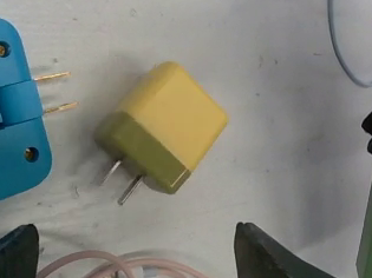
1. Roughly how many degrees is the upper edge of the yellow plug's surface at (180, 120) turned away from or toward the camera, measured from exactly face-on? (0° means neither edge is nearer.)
away from the camera by 5°
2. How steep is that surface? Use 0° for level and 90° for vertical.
7°
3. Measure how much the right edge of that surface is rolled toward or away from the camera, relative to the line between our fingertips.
away from the camera by 33°
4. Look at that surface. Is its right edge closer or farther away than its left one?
farther away
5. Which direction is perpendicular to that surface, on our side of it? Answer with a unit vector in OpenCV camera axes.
x=0.60, y=-0.04, z=-0.80
